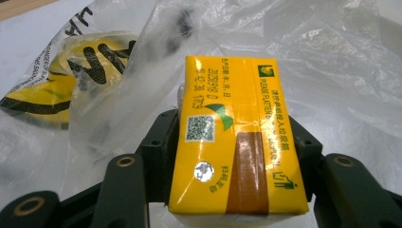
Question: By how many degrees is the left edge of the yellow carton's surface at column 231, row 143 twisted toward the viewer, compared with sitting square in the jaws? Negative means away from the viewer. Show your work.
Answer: Normal (right, down, forward): (-0.01, -0.49, -0.87)
Line between the fingertips: (1.00, 0.00, 0.00)
Result: -1

